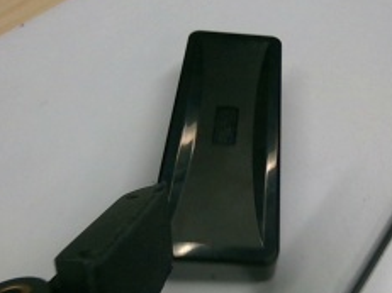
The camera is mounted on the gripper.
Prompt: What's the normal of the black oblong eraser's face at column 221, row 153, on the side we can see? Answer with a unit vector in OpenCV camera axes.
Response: [-0.10, -0.54, -0.84]

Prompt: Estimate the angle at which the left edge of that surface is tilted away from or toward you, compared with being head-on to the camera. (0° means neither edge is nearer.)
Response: away by 3 degrees

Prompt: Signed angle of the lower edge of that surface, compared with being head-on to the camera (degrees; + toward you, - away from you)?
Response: 31

